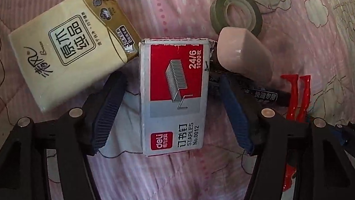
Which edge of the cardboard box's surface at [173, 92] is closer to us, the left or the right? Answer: the left edge
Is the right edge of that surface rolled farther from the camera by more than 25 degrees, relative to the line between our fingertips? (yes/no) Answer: no
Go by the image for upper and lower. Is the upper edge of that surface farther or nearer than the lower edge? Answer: nearer
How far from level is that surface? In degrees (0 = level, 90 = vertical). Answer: 19 degrees
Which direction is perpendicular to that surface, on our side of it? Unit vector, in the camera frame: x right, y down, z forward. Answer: (0.28, 0.34, -0.90)
